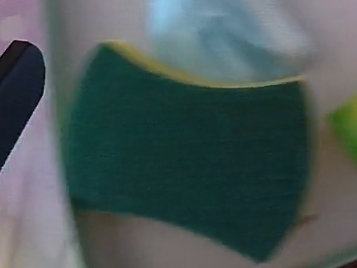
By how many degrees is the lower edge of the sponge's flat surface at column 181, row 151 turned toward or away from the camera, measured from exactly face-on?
9 deg away
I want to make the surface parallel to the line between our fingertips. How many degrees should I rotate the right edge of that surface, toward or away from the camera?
Turn it 9 deg away from the camera
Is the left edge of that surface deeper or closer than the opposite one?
Deeper
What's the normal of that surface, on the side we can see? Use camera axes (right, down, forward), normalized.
(-0.24, 0.12, -0.96)
